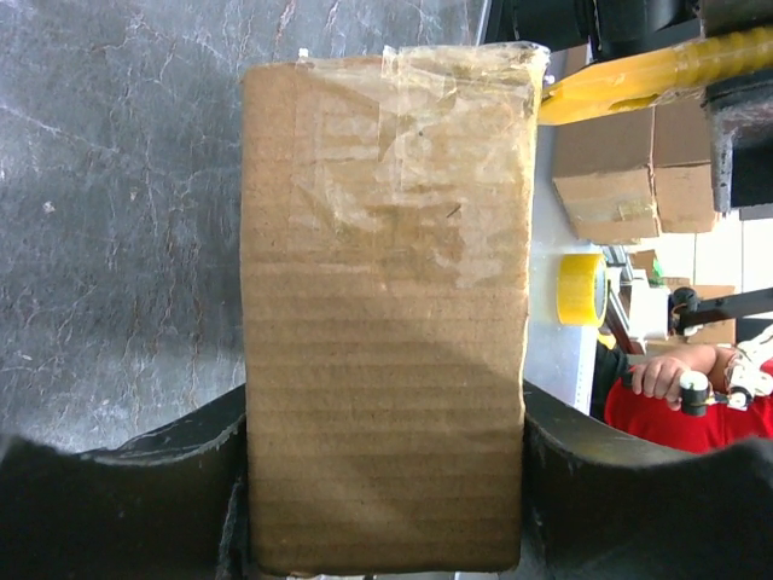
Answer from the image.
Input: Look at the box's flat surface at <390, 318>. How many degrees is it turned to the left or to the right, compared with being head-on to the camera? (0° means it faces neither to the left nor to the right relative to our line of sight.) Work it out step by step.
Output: Normal (right, down, forward): x=-0.01, y=0.07, z=-1.00
Result: 0 deg
